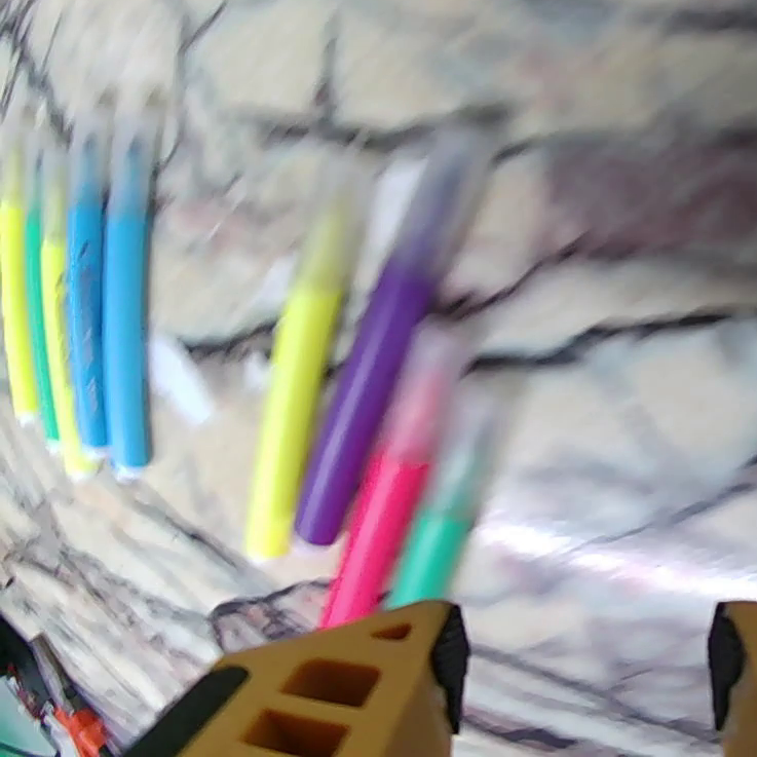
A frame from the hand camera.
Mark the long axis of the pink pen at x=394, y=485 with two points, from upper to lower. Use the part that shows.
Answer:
x=451, y=330 and x=343, y=636
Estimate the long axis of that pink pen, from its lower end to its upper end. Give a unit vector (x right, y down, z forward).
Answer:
x=0.32, y=-0.88, z=-0.34
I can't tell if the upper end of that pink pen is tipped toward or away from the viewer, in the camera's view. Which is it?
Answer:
toward
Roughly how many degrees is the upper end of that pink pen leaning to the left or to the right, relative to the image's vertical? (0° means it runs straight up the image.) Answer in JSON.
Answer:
{"direction": "right", "degrees": 19}
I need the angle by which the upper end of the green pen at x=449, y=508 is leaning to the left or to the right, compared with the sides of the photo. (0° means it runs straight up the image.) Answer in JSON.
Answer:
{"direction": "right", "degrees": 20}
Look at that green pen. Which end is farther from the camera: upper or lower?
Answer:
lower
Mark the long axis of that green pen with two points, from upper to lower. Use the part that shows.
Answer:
x=490, y=398 and x=410, y=616
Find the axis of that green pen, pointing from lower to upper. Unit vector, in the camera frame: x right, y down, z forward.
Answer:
x=0.35, y=-0.92, z=-0.18
